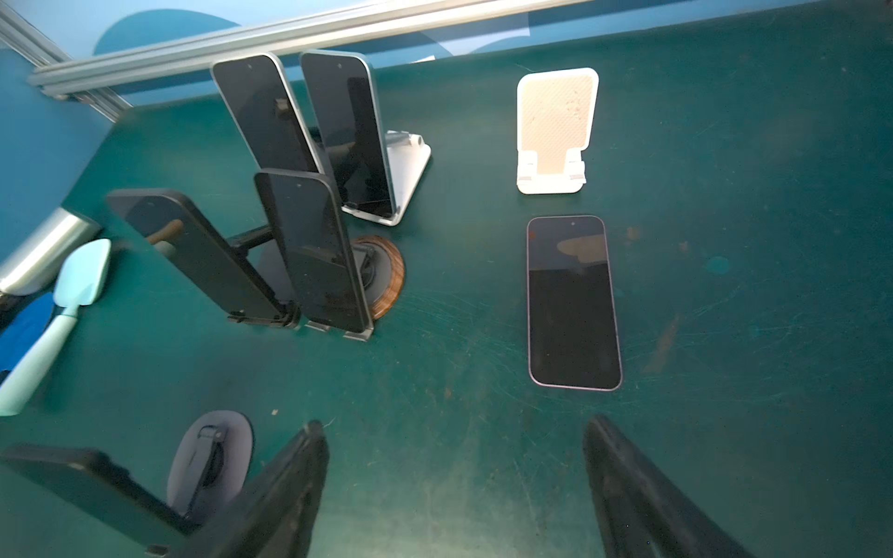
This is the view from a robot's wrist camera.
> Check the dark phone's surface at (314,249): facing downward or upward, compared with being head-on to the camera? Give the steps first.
Normal (right, down, forward): (-0.29, 0.61, -0.74)
Result: Down
